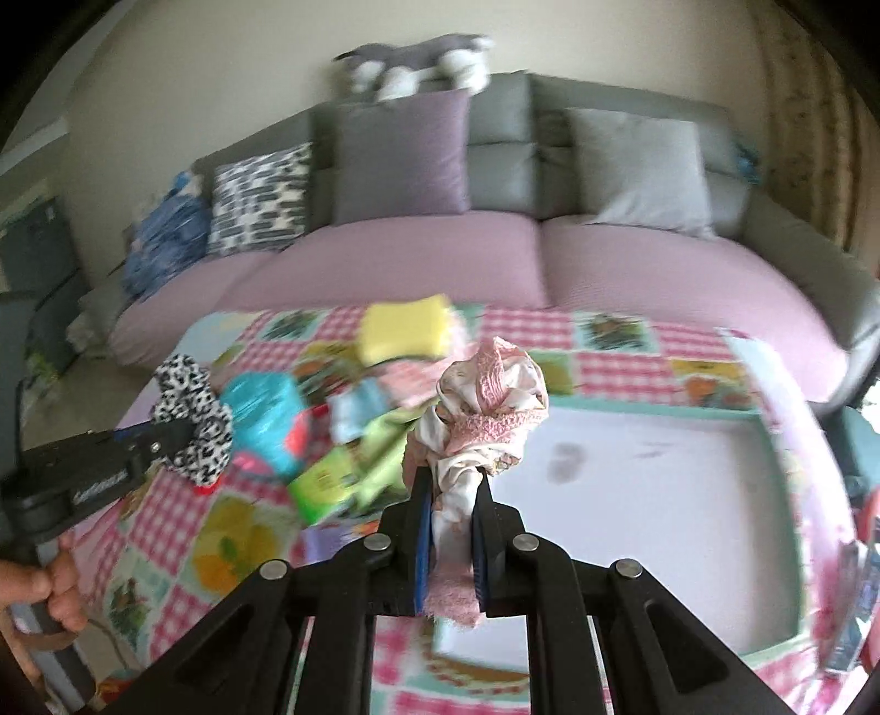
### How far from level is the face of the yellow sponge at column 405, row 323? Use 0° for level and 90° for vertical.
20 degrees.

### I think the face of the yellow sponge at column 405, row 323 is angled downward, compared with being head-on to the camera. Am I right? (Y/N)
N

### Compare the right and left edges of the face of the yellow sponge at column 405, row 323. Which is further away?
Left.

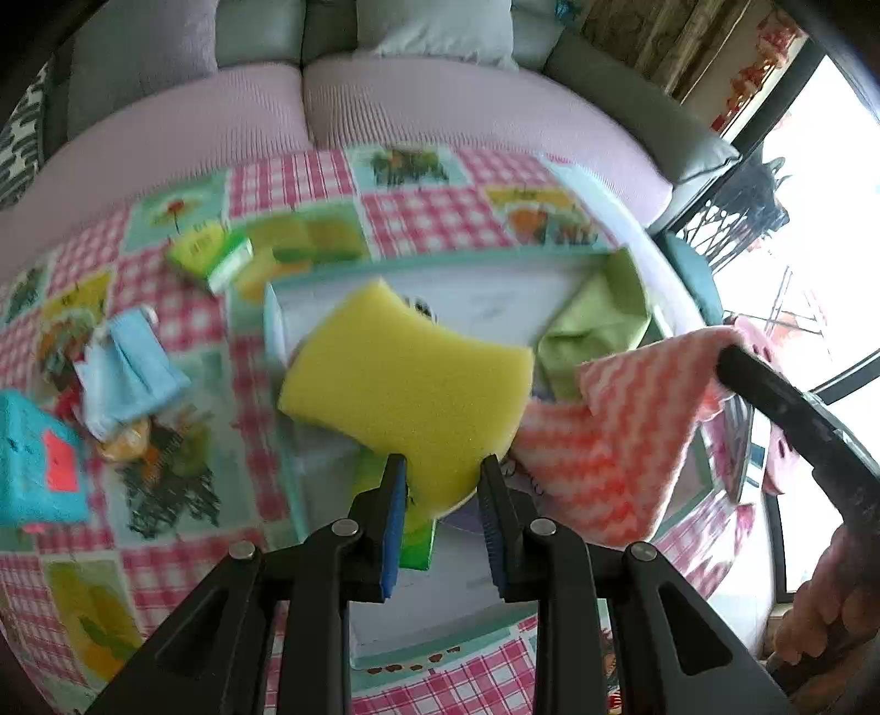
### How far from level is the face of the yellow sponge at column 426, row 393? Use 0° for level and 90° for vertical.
16 degrees.

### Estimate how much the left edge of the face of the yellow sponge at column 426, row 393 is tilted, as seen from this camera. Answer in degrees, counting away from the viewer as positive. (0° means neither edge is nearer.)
6

